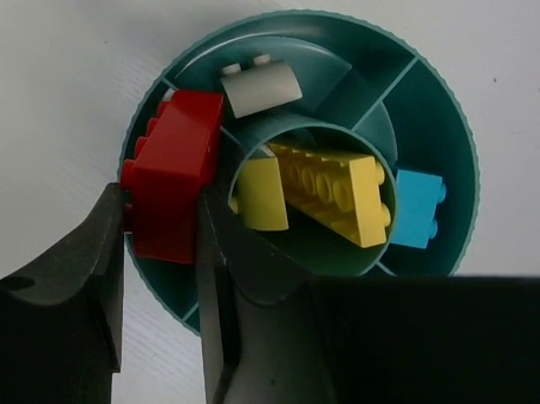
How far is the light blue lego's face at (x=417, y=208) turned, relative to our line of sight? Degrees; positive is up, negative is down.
-25
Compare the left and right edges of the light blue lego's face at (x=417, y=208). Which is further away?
right
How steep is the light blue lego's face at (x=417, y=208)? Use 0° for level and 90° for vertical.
8 deg
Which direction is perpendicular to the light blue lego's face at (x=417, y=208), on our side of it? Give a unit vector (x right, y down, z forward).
x=0.23, y=0.37, z=-0.90
